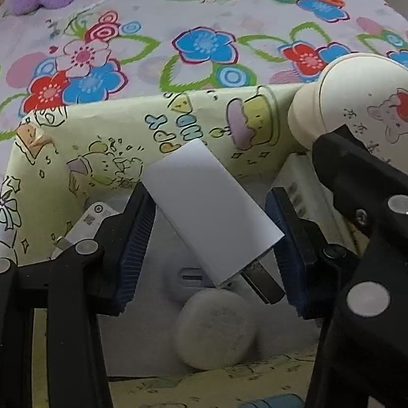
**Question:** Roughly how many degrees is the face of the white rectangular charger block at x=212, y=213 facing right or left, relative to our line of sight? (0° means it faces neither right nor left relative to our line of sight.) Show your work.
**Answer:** Normal (right, down, forward): (-0.07, -0.30, -0.95)
Result: left by 3°

